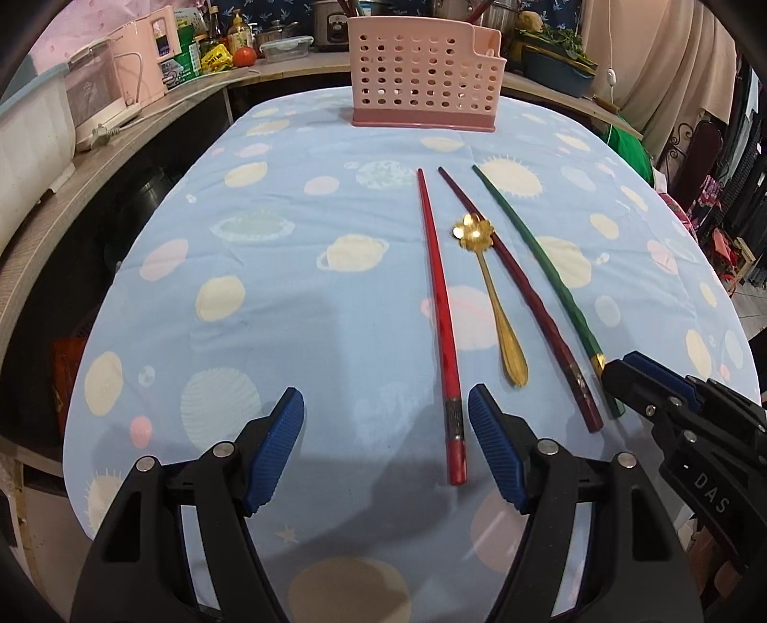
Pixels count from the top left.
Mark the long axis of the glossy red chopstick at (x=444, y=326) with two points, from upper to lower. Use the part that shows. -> (x=419, y=168) and (x=458, y=485)
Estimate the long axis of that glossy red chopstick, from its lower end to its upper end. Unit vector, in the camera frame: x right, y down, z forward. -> [0.00, -0.83, 0.55]
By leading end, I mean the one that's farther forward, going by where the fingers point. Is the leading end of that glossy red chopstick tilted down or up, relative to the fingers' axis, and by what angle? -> 41° up.
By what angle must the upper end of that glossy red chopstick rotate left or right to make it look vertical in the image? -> Turn it 7° right.
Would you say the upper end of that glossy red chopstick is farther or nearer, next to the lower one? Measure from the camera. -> Farther.
